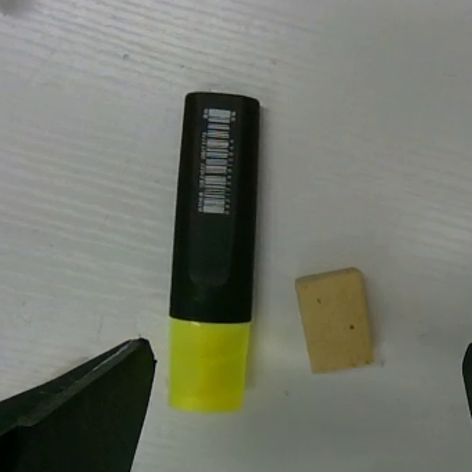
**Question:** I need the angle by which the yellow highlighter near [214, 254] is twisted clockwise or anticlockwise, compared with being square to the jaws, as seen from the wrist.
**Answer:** 7° clockwise

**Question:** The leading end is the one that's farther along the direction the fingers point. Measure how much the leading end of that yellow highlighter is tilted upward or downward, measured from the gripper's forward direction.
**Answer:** 49° upward

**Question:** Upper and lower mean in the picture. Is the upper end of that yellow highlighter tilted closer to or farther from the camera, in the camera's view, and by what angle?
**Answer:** 7° closer to the camera

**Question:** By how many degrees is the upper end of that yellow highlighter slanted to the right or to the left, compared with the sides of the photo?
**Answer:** 4° to the right

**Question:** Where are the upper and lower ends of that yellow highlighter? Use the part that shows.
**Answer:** [225, 94] and [204, 411]

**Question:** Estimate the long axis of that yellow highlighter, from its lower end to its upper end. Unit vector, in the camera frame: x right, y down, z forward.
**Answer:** x=0.07, y=-0.99, z=-0.07

